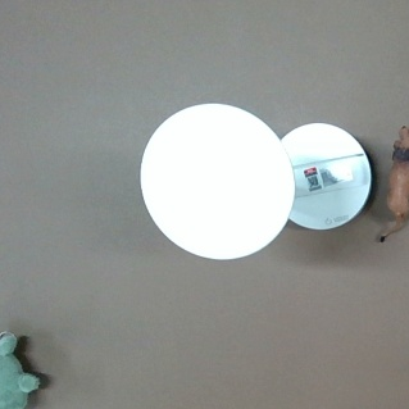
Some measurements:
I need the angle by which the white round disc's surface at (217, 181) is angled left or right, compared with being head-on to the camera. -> Left by 11°.
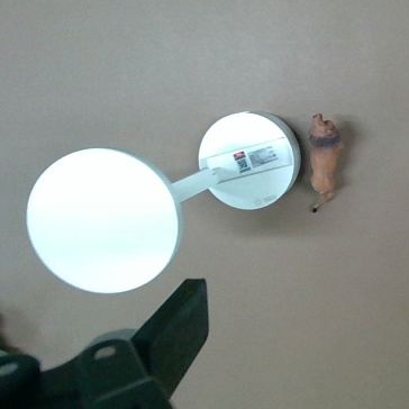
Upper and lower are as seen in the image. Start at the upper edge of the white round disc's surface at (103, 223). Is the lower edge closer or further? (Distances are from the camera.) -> Further.
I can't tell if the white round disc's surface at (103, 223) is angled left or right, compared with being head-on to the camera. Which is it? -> Left.
